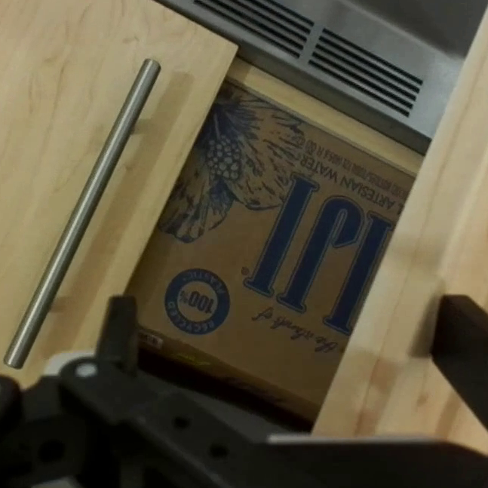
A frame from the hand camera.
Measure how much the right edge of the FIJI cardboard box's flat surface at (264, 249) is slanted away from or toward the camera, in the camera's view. Away from the camera by 18°.
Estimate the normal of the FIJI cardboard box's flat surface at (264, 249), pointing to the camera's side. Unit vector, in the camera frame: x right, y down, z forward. [0.28, -0.10, -0.96]
